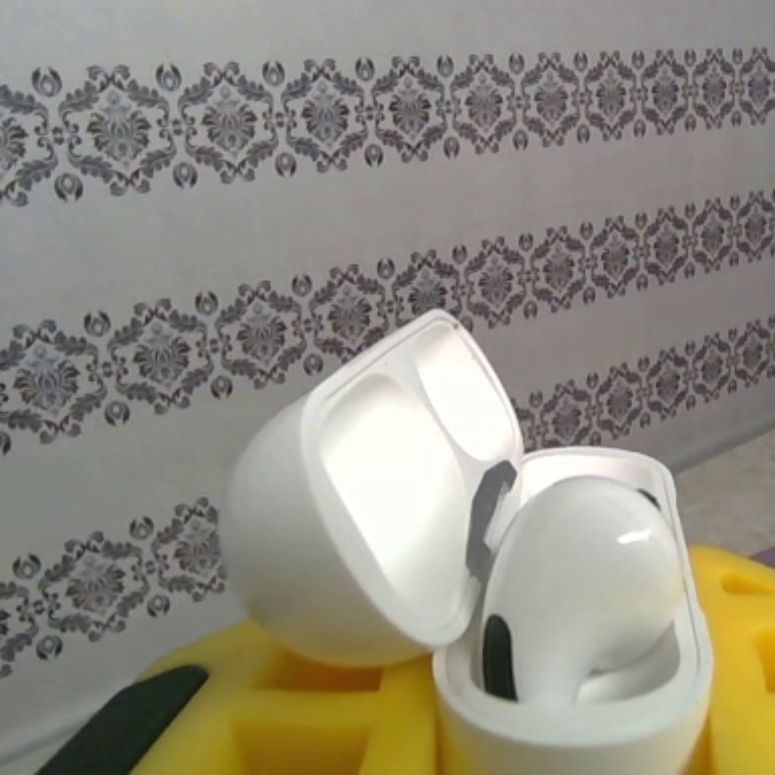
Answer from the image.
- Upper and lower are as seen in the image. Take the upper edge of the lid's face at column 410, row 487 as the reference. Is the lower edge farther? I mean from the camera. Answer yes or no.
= no
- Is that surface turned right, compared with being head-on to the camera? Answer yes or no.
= yes
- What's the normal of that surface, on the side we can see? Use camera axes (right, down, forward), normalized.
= x=0.79, y=-0.48, z=-0.37
